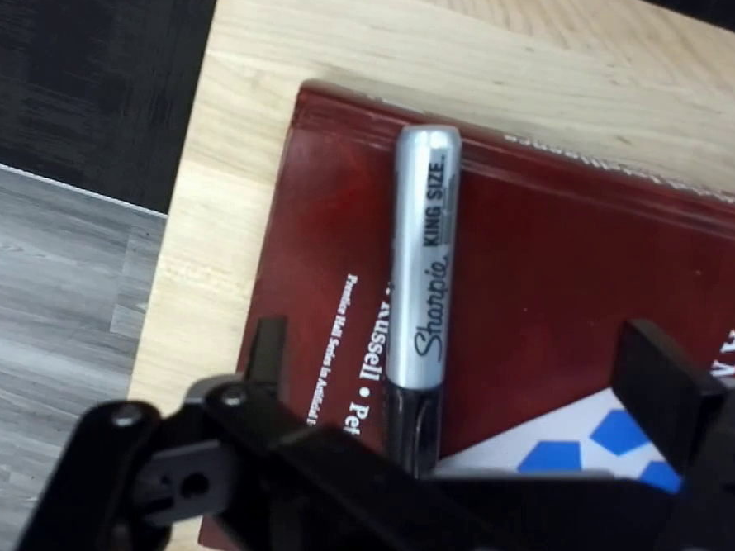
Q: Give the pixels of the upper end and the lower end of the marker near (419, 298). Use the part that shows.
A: (429, 124) and (408, 475)
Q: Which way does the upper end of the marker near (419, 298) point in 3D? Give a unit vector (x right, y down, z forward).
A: x=0.03, y=-0.96, z=-0.28
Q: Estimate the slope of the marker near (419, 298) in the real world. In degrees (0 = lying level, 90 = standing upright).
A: 2°
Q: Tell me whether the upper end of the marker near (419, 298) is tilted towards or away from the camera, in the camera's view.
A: towards
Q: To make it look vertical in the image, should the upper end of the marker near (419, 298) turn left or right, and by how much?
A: turn it 3° left
